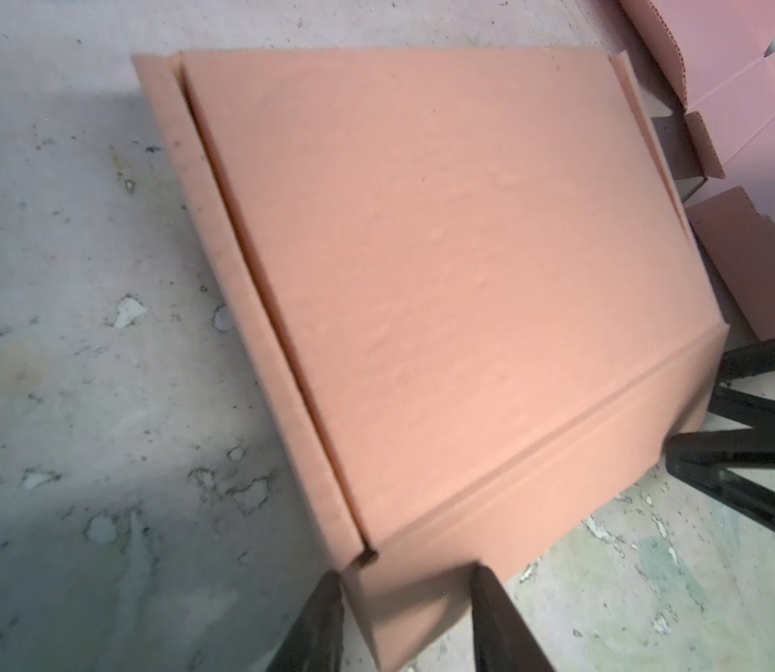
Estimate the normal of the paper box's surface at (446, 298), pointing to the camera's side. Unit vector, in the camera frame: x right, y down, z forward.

x=0.34, y=-0.24, z=-0.91

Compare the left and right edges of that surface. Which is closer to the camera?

left

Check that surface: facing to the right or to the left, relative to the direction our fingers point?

right

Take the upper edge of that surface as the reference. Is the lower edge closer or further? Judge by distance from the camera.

closer

